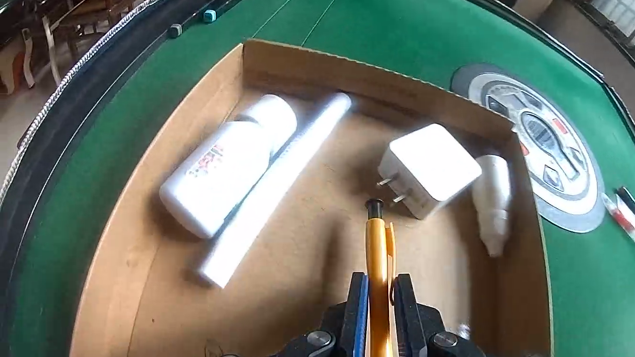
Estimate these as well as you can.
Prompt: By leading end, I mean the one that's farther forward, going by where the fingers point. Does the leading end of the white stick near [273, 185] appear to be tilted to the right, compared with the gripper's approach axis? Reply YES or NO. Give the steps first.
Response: Ends: upper [347, 95]; lower [209, 282]
Axis, lower to upper (right, down, forward): [0.46, -0.69, 0.56]
Fingers: [0.19, -0.17, 0.97]
Result: YES

